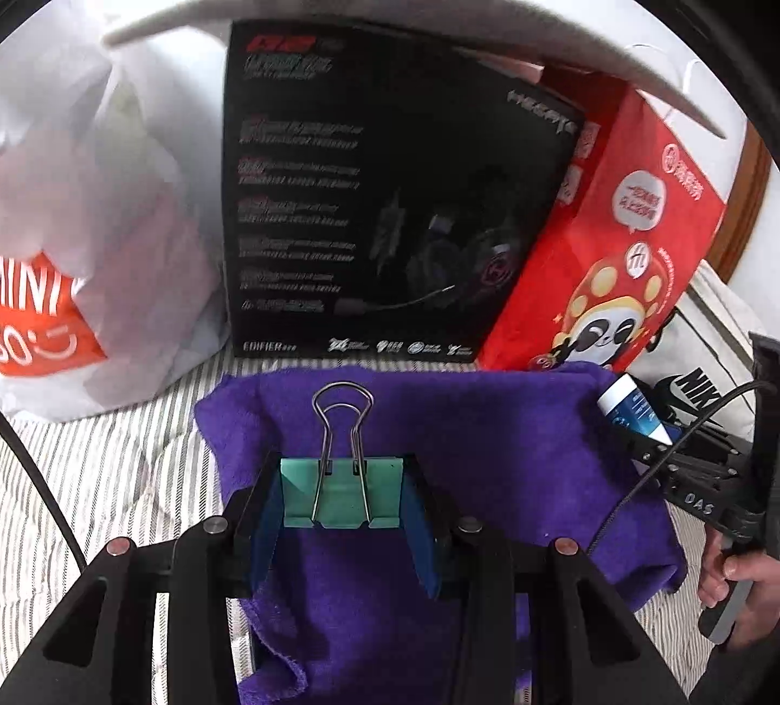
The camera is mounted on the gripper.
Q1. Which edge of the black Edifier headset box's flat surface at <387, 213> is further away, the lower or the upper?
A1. lower

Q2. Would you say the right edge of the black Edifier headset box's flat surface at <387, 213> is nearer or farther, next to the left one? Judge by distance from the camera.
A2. farther

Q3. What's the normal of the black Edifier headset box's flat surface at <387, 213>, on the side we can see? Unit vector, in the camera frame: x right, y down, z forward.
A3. x=0.21, y=0.72, z=-0.66

